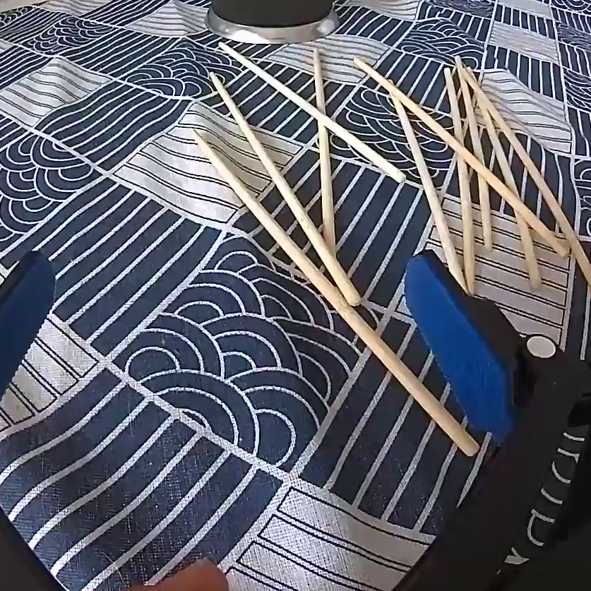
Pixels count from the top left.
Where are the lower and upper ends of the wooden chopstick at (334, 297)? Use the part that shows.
(476, 453) and (192, 134)

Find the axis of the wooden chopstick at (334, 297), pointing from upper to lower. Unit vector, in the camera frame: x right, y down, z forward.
(0.57, 0.71, -0.41)

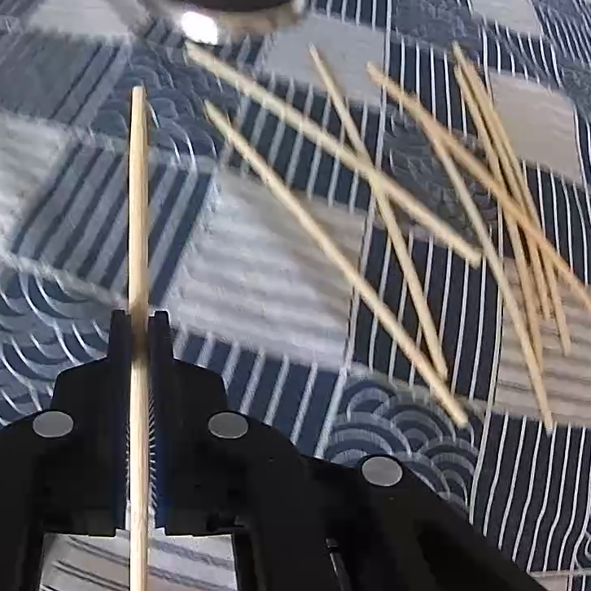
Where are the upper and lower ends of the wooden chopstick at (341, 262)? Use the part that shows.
(202, 104) and (466, 426)

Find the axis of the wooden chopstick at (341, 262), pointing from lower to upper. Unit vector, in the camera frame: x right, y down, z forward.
(-0.61, -0.77, 0.18)

